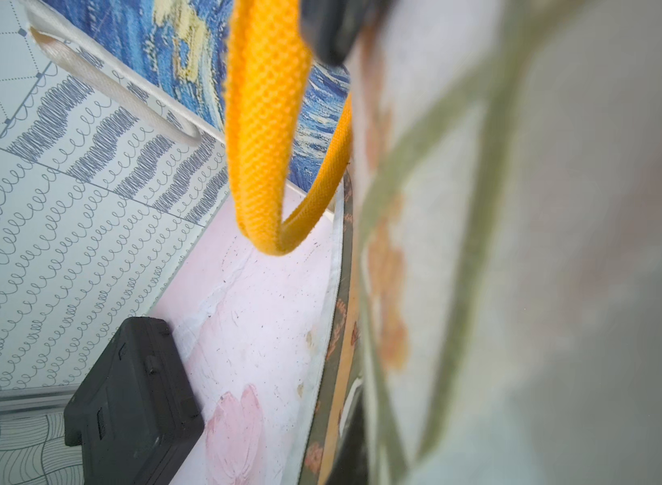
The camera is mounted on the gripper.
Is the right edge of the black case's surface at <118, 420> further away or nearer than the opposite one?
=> nearer
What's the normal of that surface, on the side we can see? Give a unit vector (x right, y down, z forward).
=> x=-0.59, y=-0.31, z=-0.74
